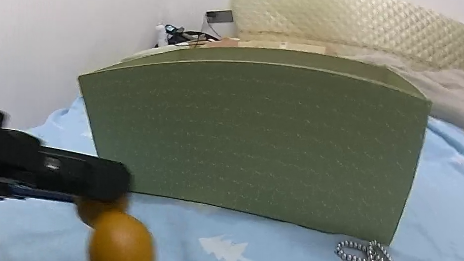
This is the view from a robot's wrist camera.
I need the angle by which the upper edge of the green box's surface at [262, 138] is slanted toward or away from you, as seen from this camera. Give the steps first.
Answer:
Normal (right, down, forward): x=-0.33, y=0.26, z=-0.91
Result: 16° toward me
